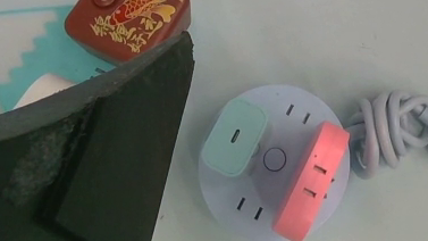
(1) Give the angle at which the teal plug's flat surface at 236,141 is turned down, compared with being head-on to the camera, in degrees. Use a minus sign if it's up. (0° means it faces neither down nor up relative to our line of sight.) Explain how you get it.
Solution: Normal (right, down, forward): (-0.14, -0.15, -0.98)
Result: -6
